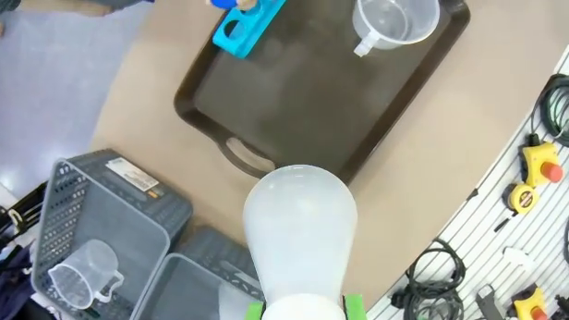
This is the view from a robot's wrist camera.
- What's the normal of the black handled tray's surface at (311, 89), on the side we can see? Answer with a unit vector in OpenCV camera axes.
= [-0.11, 0.23, -0.97]
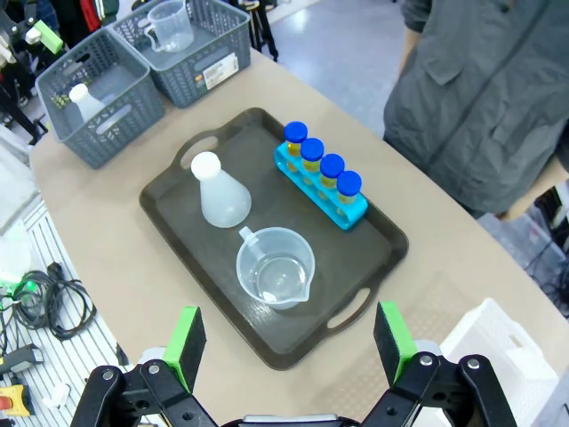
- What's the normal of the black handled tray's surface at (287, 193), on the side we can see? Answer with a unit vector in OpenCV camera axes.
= [-0.06, -0.39, -0.92]
